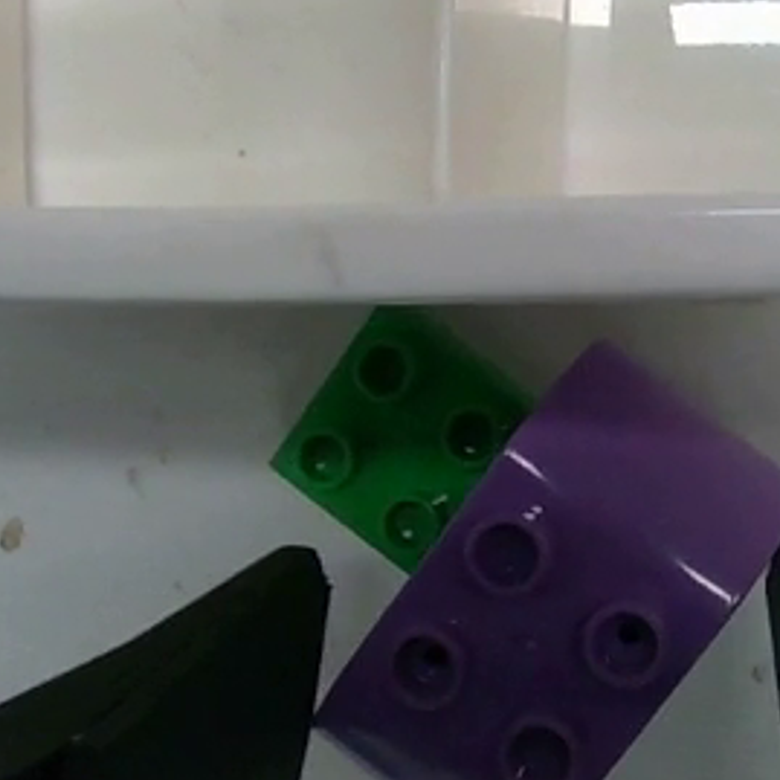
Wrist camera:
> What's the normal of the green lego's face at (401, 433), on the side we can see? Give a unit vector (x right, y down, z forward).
(-0.31, 0.09, -0.95)
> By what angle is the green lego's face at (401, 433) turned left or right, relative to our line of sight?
left by 17°
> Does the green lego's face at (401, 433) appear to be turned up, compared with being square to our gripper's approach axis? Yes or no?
yes
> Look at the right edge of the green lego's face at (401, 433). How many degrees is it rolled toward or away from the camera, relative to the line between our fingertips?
toward the camera by 8°
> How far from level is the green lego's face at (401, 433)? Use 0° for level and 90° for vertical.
2°
